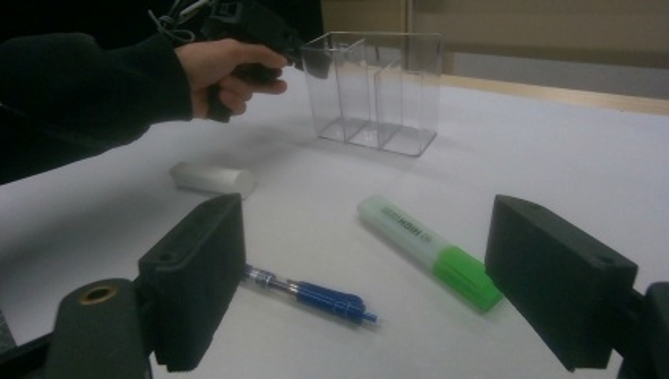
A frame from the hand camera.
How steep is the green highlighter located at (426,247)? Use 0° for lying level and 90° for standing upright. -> 0°
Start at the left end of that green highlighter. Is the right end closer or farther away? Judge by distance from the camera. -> closer
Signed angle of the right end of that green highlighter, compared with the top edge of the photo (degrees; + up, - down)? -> -36
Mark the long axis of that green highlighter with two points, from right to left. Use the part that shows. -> (499,301) and (361,200)
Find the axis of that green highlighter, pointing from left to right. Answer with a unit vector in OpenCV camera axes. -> x=0.57, y=0.43, z=-0.70
